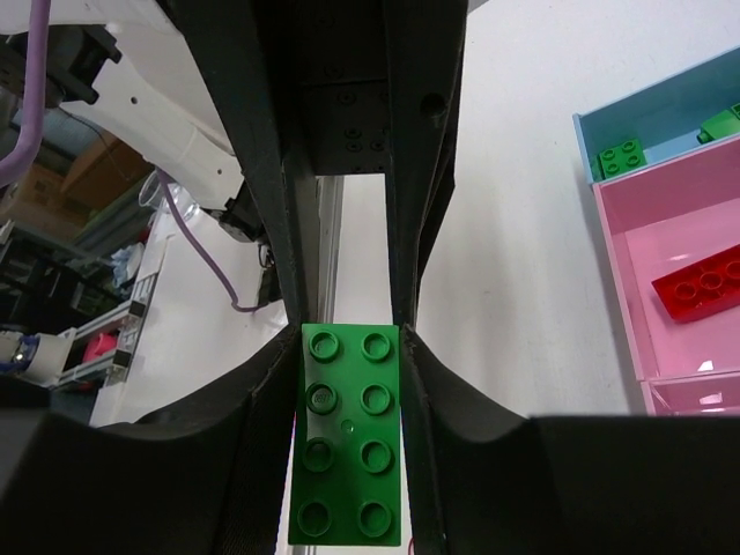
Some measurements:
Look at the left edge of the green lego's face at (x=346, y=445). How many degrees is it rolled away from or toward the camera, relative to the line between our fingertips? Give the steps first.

Normal (right, down, forward): (0.01, -0.37, -0.93)
Line between the fingertips: (1.00, 0.01, 0.00)
Result: toward by 1°

